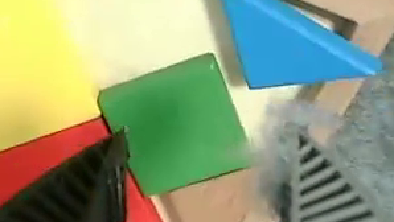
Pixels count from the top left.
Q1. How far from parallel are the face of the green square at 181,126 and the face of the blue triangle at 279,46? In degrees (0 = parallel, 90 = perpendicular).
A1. 13 degrees

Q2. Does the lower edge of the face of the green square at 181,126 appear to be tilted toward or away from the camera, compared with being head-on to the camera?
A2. Away from the camera

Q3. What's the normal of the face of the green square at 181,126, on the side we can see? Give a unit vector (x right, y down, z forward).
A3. (0.03, 0.45, -0.89)

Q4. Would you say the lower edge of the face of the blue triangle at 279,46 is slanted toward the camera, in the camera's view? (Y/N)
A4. N

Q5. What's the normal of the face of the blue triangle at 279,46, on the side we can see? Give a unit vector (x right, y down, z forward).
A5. (-0.19, 0.50, -0.85)

